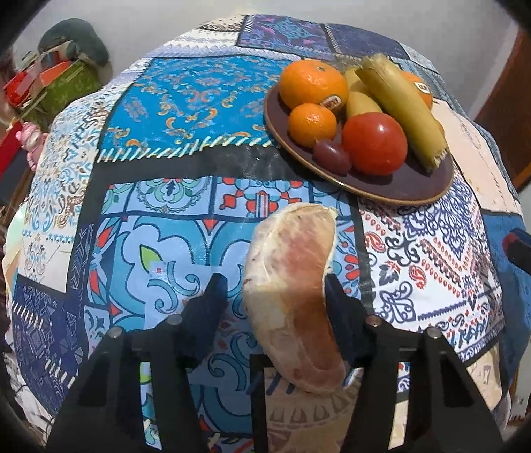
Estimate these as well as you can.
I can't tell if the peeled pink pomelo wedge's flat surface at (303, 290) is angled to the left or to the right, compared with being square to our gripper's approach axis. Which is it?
Right.
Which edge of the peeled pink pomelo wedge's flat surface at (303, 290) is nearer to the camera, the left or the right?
Left.
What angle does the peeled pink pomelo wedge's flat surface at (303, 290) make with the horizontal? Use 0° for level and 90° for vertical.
13 deg.
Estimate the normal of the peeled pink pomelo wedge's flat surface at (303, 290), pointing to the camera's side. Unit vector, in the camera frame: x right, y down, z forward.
(0.22, -0.36, -0.91)
